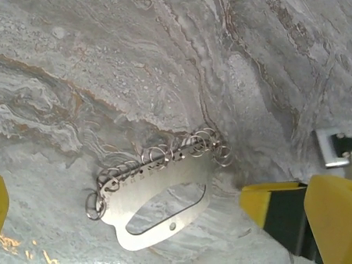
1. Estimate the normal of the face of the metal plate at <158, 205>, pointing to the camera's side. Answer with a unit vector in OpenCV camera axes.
(0.61, 0.11, -0.79)
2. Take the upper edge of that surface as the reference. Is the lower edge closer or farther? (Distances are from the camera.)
farther
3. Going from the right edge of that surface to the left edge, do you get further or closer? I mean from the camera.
closer
